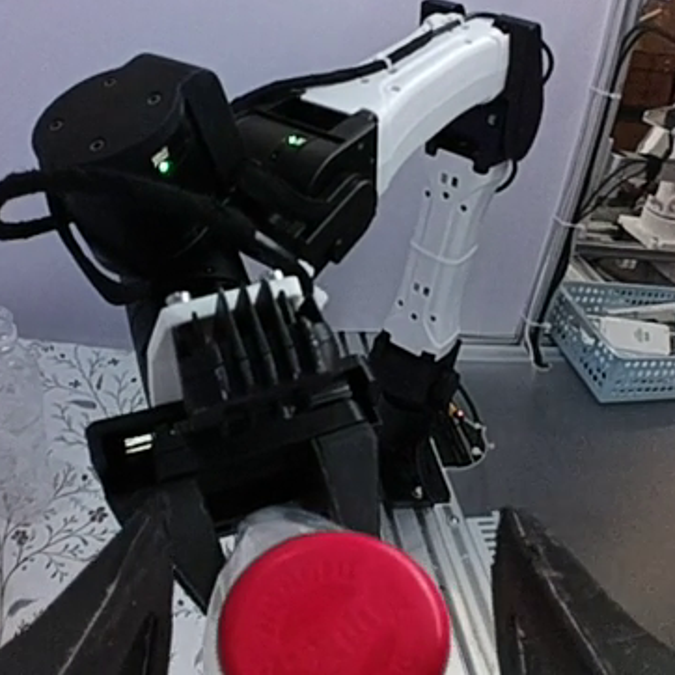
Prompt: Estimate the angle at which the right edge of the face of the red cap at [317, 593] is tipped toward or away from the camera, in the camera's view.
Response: 4 deg away from the camera

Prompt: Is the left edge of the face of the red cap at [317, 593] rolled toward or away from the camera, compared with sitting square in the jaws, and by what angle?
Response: 5 deg toward the camera

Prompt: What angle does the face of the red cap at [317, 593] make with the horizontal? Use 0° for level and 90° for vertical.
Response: 40 deg

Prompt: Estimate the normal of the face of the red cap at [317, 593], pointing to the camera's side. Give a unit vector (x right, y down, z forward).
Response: (0.09, -0.29, -0.95)

